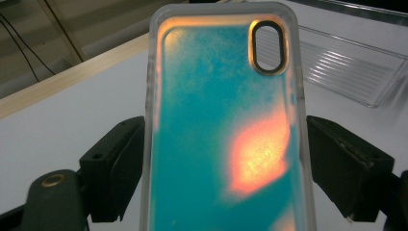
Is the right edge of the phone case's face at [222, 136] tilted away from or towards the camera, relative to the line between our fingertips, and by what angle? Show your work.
Normal (right, down, forward): (-0.01, -0.15, -0.99)
Line between the fingertips: (1.00, 0.00, 0.00)
Result: 0°.
